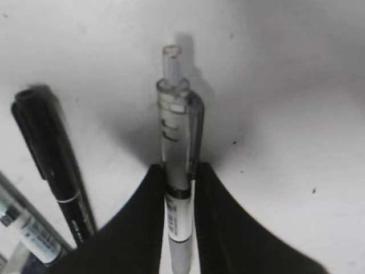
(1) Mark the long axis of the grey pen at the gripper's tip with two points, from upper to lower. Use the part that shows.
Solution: (176, 45) and (181, 273)
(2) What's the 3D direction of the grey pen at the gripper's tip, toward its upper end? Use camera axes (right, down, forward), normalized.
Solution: (-0.01, -0.83, -0.56)
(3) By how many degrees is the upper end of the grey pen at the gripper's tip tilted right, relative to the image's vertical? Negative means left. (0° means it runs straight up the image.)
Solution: -1
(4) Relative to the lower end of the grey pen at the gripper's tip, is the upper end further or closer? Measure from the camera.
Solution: Closer.
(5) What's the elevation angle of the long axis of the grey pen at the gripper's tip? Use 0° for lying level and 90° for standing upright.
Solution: 5 deg.
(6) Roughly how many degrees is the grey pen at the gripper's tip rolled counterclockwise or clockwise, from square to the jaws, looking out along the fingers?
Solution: Counterclockwise by 1 deg.
